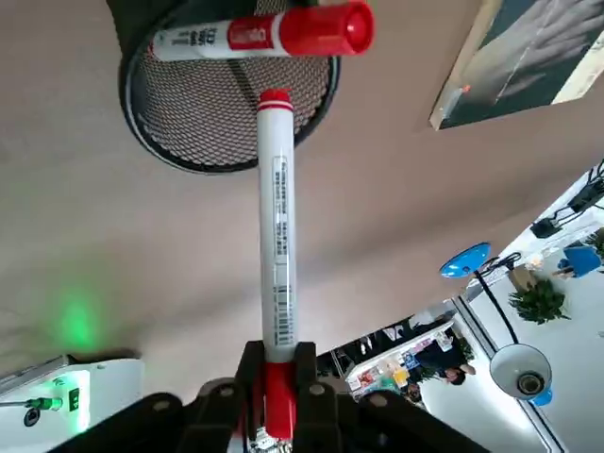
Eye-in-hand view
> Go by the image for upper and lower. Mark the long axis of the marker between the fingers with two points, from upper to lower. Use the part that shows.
273,90 and 283,438
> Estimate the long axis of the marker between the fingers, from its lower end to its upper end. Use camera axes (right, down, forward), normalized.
(-0.03, -1.00, 0.03)
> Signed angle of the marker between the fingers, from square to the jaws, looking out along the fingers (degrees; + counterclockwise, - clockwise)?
1
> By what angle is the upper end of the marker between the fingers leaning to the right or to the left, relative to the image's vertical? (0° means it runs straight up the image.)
to the left by 2°
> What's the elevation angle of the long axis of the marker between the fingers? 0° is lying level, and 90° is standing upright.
55°
